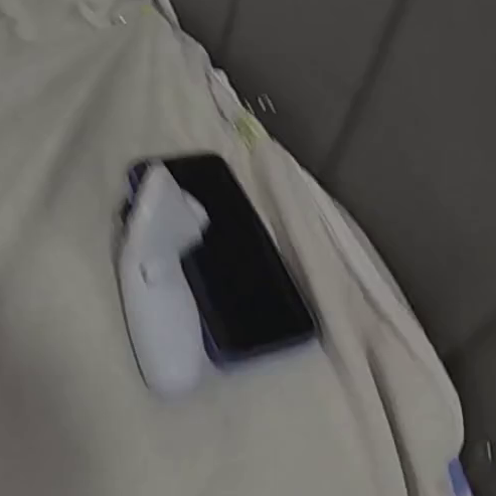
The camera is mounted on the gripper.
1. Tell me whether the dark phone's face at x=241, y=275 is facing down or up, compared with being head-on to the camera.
Up.
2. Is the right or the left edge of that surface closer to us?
The left edge.
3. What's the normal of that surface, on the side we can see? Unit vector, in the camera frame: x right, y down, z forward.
[0.39, -0.62, -0.68]
